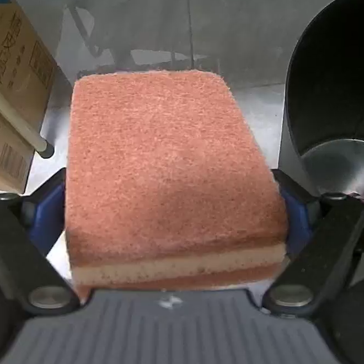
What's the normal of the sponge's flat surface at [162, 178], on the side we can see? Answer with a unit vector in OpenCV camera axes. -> (0.03, -0.70, -0.72)
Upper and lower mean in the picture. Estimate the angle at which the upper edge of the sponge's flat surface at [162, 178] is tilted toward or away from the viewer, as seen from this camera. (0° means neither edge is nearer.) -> 45° away
